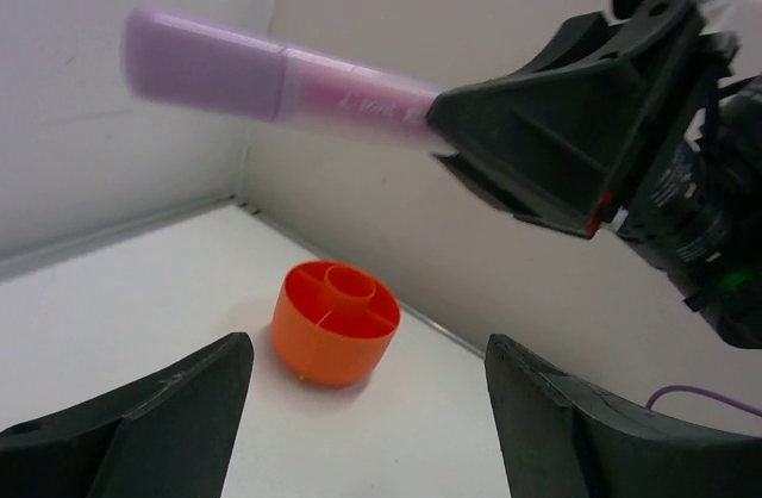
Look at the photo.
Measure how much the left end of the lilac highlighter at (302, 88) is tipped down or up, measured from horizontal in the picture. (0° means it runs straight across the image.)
up by 14°
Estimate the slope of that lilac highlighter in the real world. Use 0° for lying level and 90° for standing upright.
3°
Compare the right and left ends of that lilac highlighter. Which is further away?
the right end
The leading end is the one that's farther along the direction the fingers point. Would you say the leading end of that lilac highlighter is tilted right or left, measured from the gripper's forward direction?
right
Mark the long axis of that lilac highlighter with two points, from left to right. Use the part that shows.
(124, 46) and (454, 125)
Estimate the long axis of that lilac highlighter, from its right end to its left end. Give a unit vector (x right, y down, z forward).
[-0.87, -0.06, -0.49]
